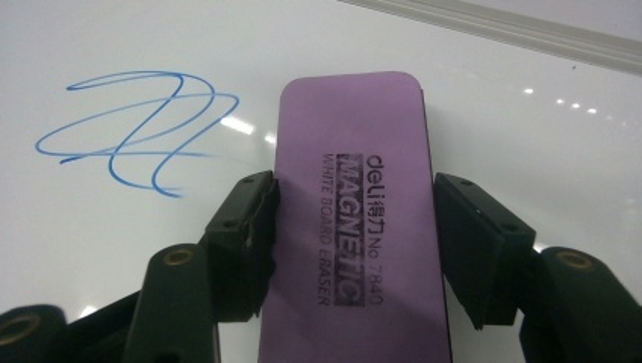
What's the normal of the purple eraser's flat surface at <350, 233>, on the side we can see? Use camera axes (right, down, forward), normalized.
(-0.11, -0.31, -0.94)
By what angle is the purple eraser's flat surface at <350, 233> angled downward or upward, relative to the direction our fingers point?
36 deg up.
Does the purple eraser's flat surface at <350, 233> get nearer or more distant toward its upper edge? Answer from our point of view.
More distant.
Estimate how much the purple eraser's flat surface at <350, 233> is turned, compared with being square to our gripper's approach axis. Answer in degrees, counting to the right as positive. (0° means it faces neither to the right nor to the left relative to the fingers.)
-8
